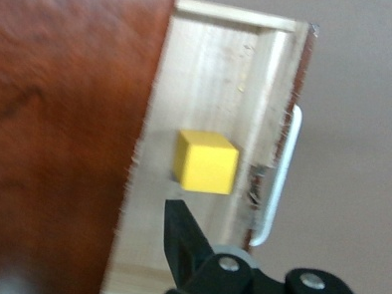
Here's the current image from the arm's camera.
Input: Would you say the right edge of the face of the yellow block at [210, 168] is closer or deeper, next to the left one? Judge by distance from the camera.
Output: Deeper.
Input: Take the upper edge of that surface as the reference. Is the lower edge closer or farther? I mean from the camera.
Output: Farther.
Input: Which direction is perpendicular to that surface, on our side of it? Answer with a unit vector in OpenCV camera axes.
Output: x=0.29, y=0.35, z=-0.89
